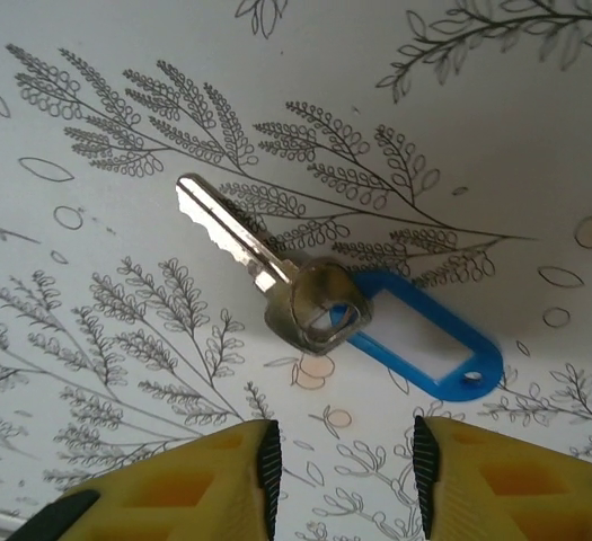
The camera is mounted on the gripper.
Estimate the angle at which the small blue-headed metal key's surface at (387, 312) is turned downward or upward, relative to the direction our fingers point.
down by 2°
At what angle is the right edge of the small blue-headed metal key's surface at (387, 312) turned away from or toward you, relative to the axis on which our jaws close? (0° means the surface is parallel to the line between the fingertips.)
toward by 4°
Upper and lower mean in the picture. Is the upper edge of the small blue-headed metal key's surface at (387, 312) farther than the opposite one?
no
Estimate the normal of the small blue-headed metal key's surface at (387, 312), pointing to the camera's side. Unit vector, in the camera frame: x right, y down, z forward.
[-0.15, 0.46, -0.87]
